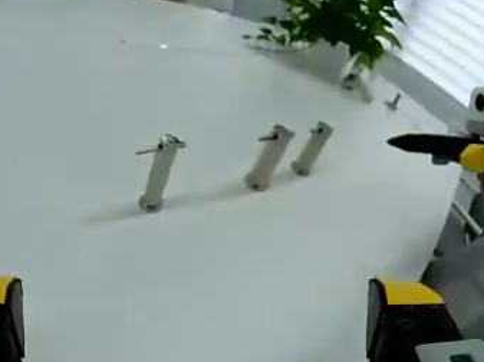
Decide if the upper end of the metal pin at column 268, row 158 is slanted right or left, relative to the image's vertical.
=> Right
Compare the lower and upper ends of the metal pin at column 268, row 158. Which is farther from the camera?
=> The lower end
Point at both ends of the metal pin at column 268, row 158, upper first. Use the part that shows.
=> column 284, row 127 and column 252, row 189
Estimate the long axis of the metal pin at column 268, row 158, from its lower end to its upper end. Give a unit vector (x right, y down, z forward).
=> (0.35, -0.73, -0.59)
